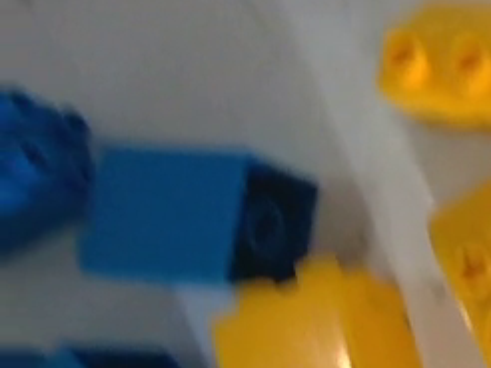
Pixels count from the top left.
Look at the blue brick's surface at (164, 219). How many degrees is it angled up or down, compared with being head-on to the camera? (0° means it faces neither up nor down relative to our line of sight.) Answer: Up by 14°.
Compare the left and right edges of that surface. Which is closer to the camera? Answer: Right.
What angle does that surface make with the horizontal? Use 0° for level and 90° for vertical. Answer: 1°.
